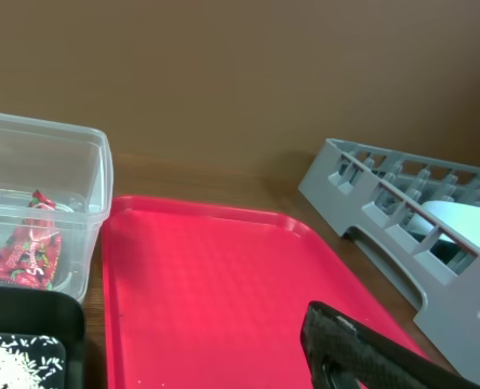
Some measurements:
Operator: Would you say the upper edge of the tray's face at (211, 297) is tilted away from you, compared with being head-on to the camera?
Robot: yes
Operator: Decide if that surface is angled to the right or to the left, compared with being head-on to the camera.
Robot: to the right
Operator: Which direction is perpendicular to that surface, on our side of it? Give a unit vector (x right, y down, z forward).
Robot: [0.33, -0.85, -0.42]
